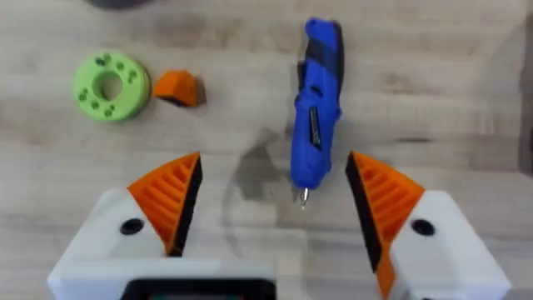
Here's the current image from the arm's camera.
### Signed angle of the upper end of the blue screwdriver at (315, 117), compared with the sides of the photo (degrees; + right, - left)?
7

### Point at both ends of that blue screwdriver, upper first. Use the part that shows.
(328, 19) and (304, 208)

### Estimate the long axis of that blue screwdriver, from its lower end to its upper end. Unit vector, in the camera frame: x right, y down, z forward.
(0.14, -0.99, 0.05)

